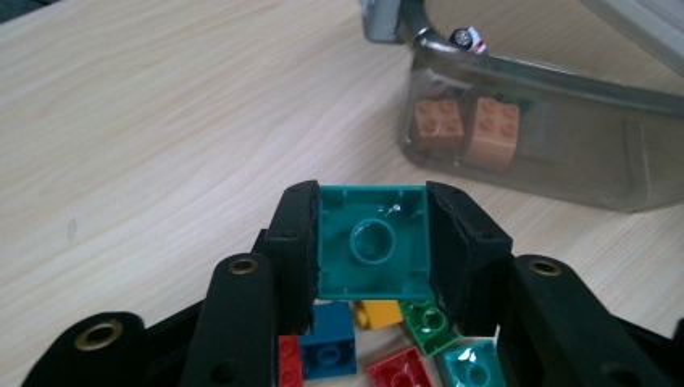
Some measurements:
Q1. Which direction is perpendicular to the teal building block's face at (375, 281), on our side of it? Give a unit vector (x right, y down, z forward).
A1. (-0.06, -0.24, -0.97)

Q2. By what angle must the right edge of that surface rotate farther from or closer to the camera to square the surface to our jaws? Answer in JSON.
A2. {"turn": "farther", "degrees": 3}

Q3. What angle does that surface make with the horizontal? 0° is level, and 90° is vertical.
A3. 9 deg

